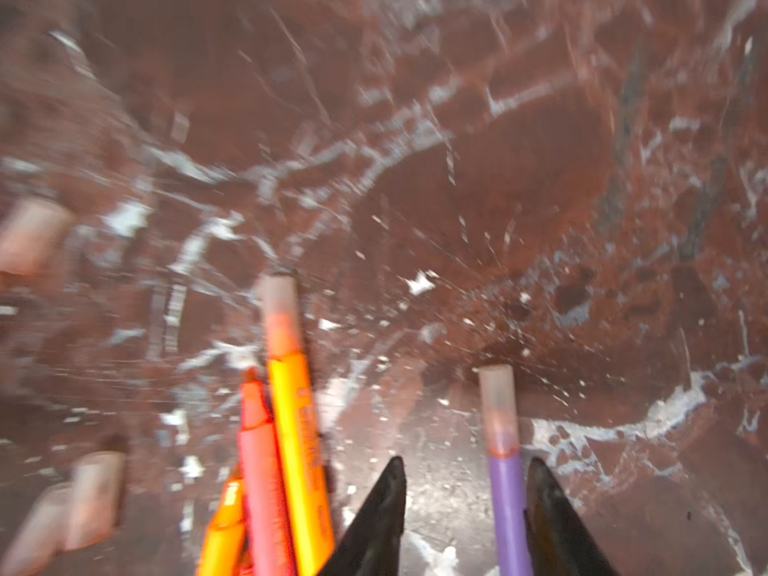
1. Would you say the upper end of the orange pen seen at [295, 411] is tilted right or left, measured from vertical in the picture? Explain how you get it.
Ends: upper [275, 275]; lower [318, 573]
Result: left
